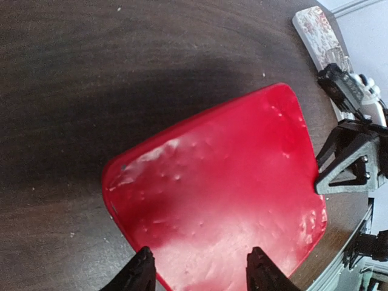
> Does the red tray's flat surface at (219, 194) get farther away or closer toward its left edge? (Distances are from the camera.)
closer
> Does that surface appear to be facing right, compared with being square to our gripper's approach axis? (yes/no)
yes
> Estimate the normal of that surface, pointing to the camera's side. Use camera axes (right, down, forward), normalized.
[0.44, -0.06, -0.90]
